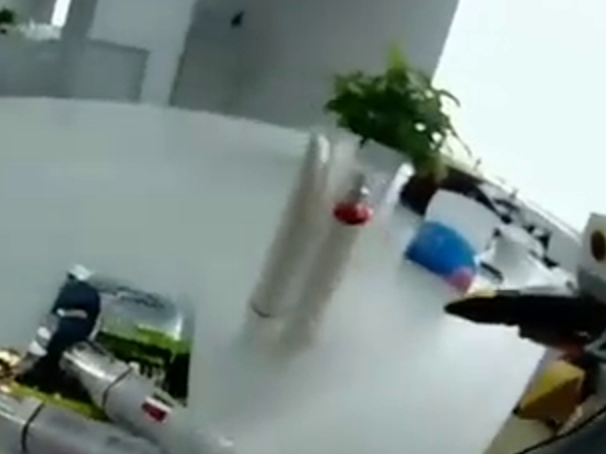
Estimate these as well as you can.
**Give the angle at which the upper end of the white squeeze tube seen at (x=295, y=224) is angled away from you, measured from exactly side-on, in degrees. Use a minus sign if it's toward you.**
-23

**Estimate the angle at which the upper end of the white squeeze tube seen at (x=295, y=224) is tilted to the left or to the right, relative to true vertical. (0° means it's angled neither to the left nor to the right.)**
Left by 3°

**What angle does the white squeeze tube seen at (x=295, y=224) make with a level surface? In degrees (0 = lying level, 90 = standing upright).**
87°

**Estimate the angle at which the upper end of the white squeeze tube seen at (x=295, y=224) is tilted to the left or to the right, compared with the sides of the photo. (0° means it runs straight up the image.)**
Right by 19°

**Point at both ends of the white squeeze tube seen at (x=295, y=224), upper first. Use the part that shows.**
(x=324, y=132) and (x=263, y=316)

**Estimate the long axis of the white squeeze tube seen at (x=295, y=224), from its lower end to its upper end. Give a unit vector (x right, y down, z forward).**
[0.31, -0.88, -0.37]

